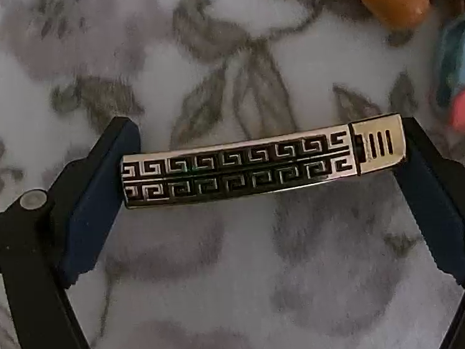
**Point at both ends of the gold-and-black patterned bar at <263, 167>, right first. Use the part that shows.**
<406, 137> and <119, 184>

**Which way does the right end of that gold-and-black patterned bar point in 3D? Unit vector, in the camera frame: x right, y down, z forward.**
[0.99, -0.15, -0.04]

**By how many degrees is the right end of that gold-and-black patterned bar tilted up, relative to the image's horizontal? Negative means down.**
9

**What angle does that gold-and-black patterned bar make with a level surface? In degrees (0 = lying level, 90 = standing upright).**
3 degrees

